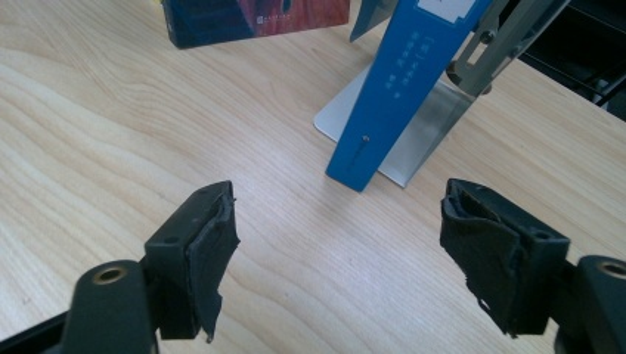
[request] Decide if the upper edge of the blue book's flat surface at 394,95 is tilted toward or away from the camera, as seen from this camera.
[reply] toward
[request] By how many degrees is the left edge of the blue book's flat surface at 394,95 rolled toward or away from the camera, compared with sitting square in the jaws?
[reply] away by 25 degrees
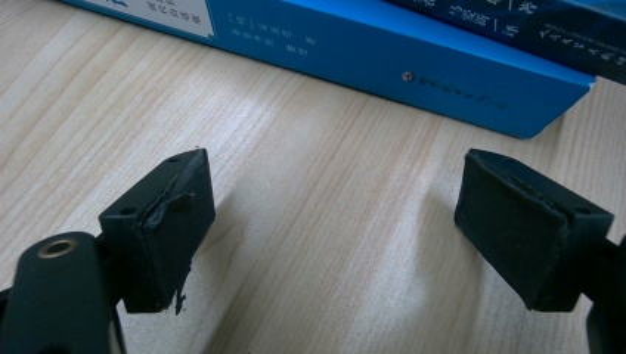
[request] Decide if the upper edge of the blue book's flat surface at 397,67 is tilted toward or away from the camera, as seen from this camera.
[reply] toward
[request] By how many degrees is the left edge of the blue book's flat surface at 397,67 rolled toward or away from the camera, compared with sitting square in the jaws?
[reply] away by 20 degrees
